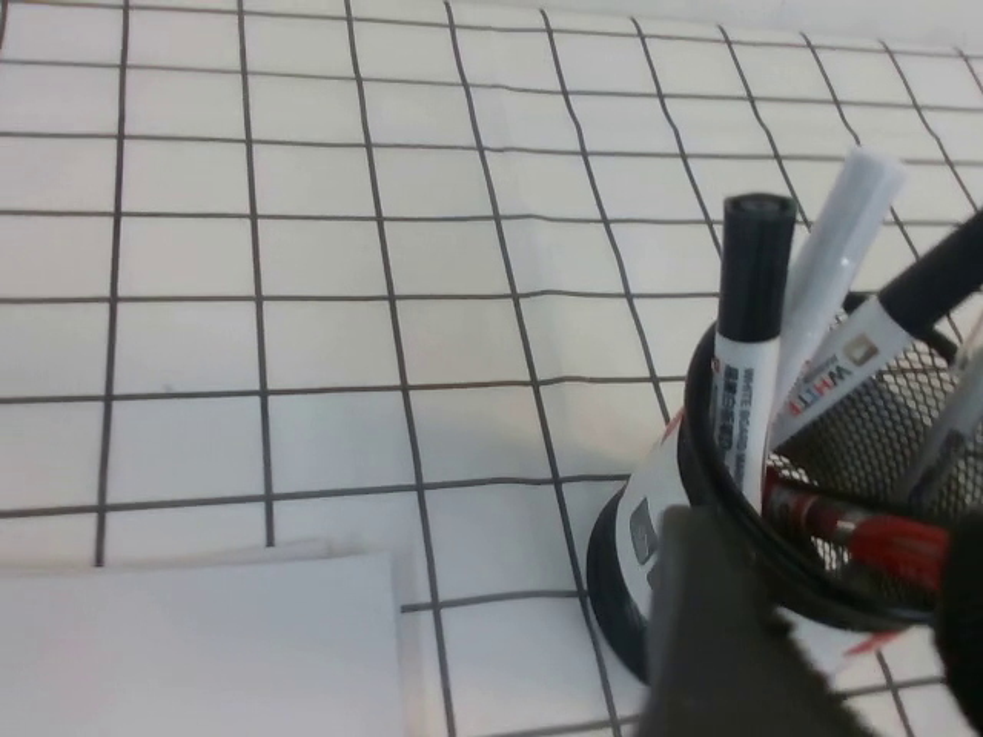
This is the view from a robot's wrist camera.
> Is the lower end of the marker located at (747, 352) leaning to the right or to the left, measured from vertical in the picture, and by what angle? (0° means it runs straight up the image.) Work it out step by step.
Ends: lower (733, 507); upper (761, 194)
Result: 5 deg left
